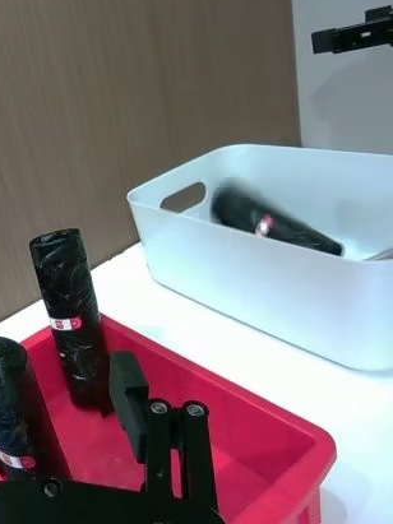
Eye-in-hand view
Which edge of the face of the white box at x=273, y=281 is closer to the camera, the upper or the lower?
the upper edge
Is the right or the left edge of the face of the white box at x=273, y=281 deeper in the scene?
the left edge
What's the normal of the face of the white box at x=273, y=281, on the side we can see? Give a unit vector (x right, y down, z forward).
(-0.68, 0.48, -0.55)
